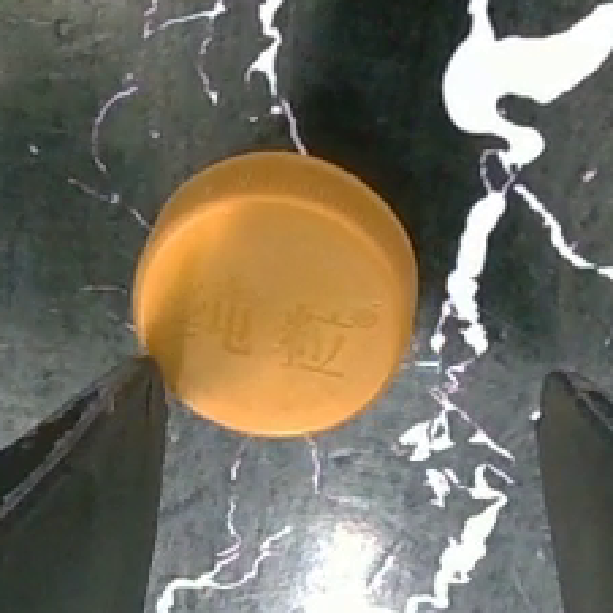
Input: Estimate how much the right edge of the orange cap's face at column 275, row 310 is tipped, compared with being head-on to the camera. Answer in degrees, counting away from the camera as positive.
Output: -7
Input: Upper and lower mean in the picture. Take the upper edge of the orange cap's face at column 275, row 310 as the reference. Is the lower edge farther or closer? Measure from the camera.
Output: Farther
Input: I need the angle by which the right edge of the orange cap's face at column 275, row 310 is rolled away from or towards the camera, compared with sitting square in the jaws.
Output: 3° towards
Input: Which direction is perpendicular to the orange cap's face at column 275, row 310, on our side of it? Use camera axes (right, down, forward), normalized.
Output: [-0.08, 0.49, -0.87]
